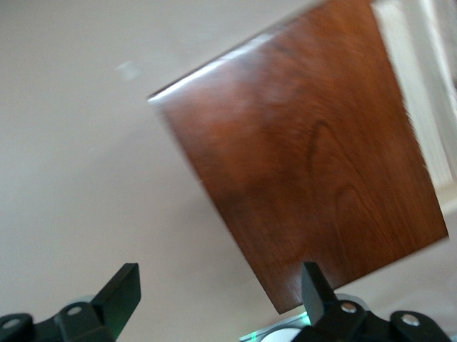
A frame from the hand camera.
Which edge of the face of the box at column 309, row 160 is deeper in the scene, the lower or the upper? Lower.
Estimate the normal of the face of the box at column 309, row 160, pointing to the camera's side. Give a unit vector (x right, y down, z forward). (0.03, 0.26, -0.96)
